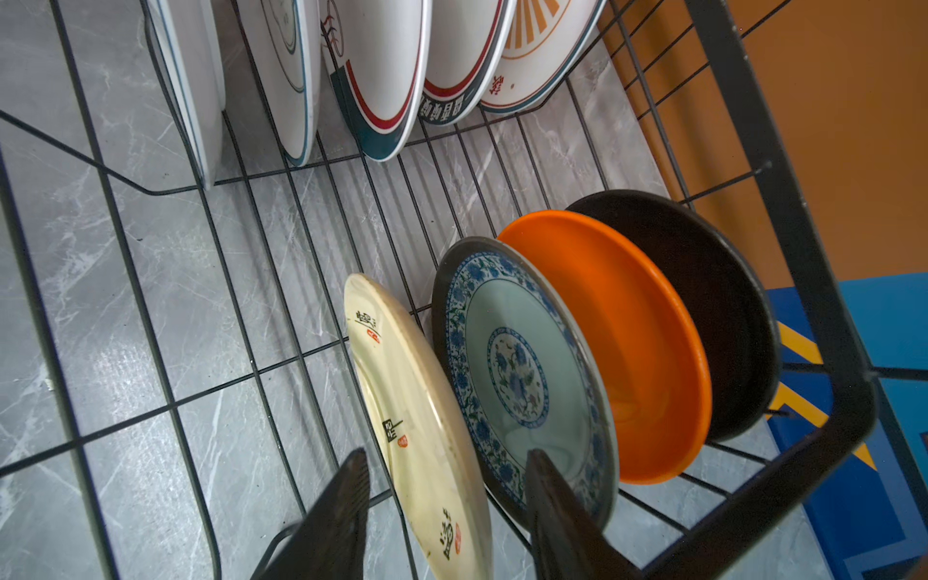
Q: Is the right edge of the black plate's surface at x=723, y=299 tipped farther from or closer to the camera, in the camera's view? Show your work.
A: Normal (right, down, forward): x=-0.74, y=0.21, z=-0.64
Result: Closer.
